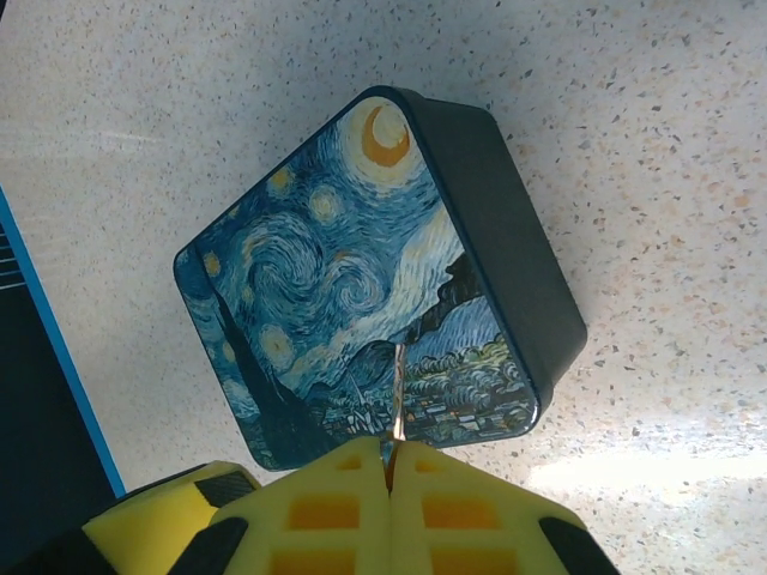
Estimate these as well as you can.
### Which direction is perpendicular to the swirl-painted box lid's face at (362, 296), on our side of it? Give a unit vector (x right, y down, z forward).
[-0.58, 0.24, -0.78]

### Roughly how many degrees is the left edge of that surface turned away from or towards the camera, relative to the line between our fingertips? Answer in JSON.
{"direction": "away", "degrees": 35}

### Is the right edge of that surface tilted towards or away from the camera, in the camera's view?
Towards.

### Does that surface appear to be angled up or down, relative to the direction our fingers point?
Up.

